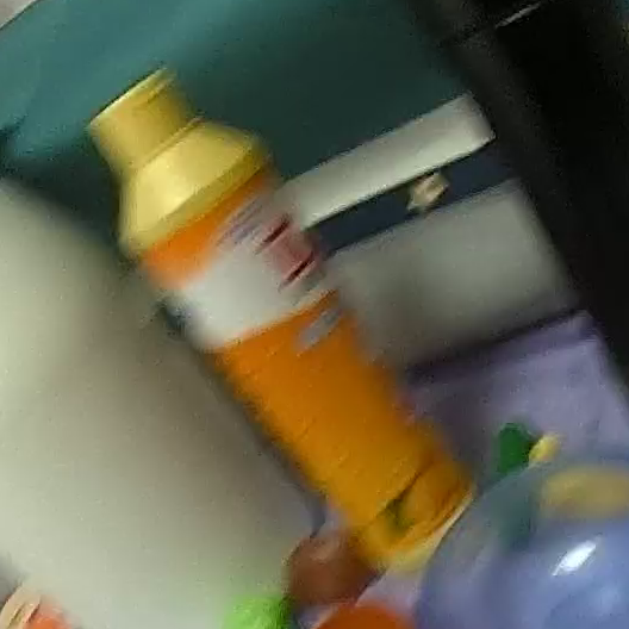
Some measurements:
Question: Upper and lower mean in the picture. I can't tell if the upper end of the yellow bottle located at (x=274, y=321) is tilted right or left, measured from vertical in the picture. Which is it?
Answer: Left

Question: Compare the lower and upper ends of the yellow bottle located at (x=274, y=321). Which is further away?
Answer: Lower

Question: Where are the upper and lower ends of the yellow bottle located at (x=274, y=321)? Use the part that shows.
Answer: (x=121, y=95) and (x=437, y=548)

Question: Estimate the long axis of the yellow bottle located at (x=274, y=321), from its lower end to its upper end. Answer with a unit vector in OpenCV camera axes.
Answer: x=-0.55, y=-0.80, z=-0.24

